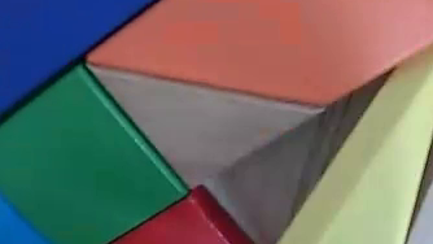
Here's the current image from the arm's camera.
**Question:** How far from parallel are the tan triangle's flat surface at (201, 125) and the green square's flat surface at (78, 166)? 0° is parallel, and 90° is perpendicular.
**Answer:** 3 degrees.

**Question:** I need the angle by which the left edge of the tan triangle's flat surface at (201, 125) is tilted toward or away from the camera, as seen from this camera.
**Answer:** Away by 7 degrees.

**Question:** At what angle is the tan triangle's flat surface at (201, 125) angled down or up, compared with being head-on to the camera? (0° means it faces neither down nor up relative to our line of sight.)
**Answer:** Down by 30 degrees.

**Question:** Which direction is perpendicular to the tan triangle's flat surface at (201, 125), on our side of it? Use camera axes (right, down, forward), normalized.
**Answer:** x=-0.08, y=0.49, z=-0.87

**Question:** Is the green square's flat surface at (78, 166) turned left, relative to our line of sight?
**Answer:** Yes.

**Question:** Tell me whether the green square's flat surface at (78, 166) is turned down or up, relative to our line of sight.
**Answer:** Down.

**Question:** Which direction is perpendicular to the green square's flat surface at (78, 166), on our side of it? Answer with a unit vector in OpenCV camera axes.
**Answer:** x=-0.09, y=0.44, z=-0.89

